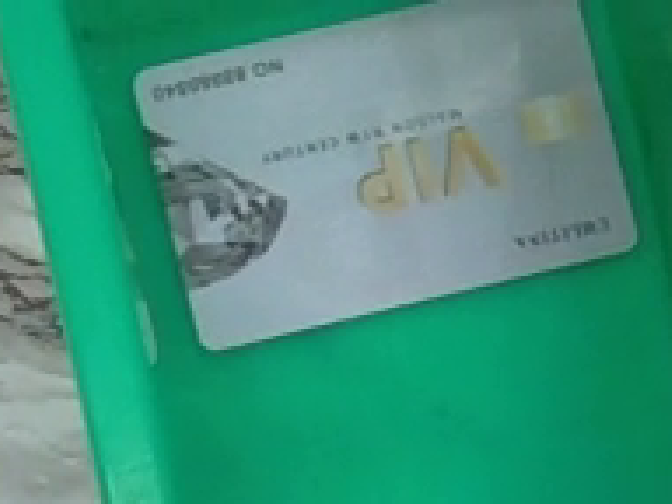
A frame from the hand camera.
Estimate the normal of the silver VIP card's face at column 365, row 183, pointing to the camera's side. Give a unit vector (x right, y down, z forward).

[0.01, -0.36, -0.93]

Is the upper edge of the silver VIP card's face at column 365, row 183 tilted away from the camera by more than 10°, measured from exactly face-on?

Yes

